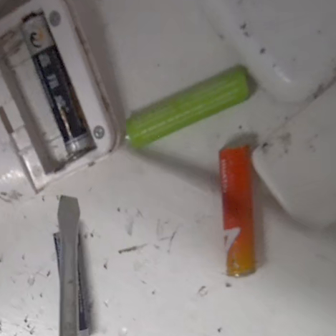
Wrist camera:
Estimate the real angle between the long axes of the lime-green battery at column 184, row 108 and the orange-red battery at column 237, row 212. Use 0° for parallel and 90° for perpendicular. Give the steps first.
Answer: Ends: left column 125, row 135; right column 249, row 79
Axis, right to left (right, down, forward): [-0.94, 0.33, 0.05]
Other ends: upper column 234, row 146; lower column 241, row 275
Other axis, lower to upper: [-0.11, -0.98, 0.13]
Result: 78 degrees
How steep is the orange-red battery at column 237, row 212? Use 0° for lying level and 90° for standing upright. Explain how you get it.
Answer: Ends: lower column 241, row 275; upper column 234, row 146
Axis, upper to lower (right, down, forward): [0.11, 0.98, -0.13]
Up: [-0.12, -0.11, -0.99]
Result: 1 degree
